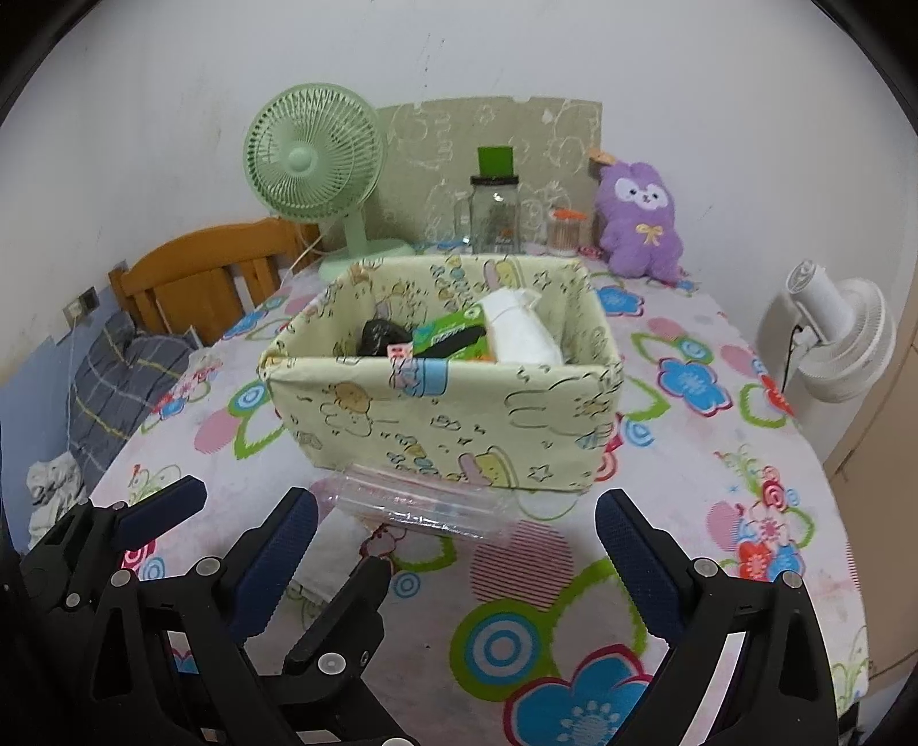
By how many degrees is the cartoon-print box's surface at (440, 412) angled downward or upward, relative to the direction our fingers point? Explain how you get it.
Normal (right, down, forward): (-0.13, 0.63, -0.77)
Fingers: (-0.01, -0.20, 0.98)
Result: downward by 28°
